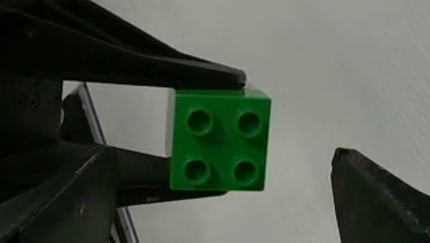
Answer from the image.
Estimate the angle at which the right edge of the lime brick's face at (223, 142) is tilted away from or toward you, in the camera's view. 3° away
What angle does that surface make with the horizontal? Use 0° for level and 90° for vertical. 45°
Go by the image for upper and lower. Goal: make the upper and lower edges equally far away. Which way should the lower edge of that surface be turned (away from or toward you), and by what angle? turn it 12° toward me
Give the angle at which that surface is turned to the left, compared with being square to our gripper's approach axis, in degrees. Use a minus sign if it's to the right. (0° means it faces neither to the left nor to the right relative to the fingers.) -6
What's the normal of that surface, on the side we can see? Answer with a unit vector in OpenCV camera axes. x=0.04, y=0.16, z=-0.99
